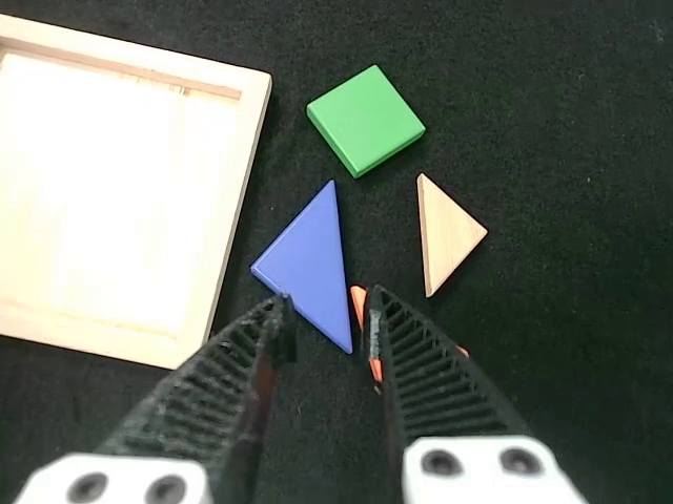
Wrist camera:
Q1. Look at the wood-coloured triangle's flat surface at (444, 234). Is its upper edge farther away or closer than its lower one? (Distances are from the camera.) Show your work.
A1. Normal (right, down, forward): (0.09, -0.19, -0.98)
Result: Farther away.

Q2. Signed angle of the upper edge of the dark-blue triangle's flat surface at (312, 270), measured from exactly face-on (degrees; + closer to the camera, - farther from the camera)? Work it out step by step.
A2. Normal (right, down, forward): (0.10, -0.24, -0.97)
Result: -12

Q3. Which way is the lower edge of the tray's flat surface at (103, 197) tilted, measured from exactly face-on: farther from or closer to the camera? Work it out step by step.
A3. Normal (right, down, forward): (0.08, -0.22, -0.97)
Result: Closer.

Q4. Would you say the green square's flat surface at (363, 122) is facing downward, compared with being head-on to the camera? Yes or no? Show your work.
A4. Normal (right, down, forward): (0.08, -0.22, -0.97)
Result: No.

